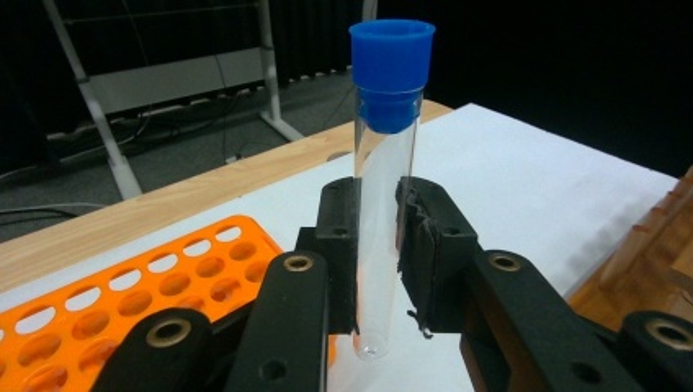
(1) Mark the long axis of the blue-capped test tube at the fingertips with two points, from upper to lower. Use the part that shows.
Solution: <393, 20> and <369, 360>
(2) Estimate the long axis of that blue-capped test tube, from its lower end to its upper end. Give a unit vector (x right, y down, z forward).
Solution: x=0.00, y=-0.83, z=-0.56
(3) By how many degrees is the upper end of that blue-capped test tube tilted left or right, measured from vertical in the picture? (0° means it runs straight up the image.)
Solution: 4 degrees right
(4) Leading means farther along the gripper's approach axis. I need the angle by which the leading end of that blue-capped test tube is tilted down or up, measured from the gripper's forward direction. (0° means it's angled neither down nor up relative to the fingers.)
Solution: 73 degrees down
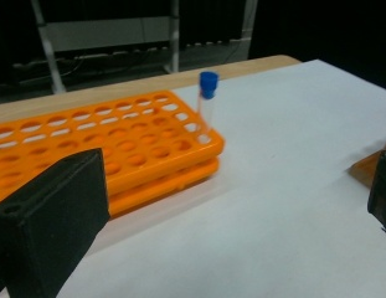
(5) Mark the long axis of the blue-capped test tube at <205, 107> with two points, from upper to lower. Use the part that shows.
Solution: <209, 71> and <202, 143>
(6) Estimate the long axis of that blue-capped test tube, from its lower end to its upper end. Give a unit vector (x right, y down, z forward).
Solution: x=0.05, y=-0.74, z=-0.67
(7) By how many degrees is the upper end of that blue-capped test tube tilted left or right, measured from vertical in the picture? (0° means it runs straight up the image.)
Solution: 5 degrees right
